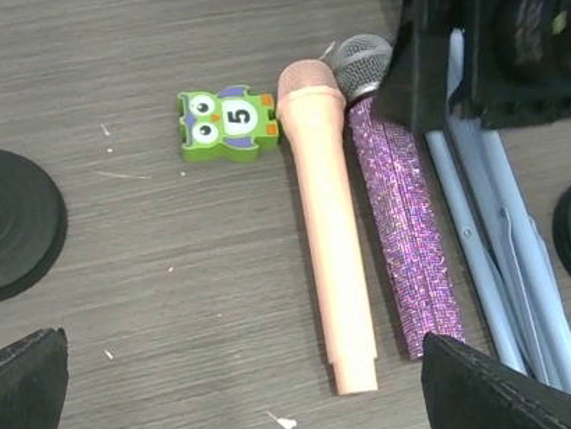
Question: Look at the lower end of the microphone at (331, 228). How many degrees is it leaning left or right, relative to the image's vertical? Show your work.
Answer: Ends: lower (358, 392); upper (303, 60)
Result: 10 degrees right

